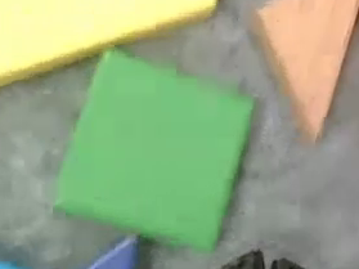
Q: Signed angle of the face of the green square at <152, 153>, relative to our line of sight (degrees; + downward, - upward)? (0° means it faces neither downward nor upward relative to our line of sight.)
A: -9
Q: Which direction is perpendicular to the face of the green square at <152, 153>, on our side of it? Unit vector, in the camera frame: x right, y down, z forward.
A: x=0.11, y=-0.18, z=-0.98
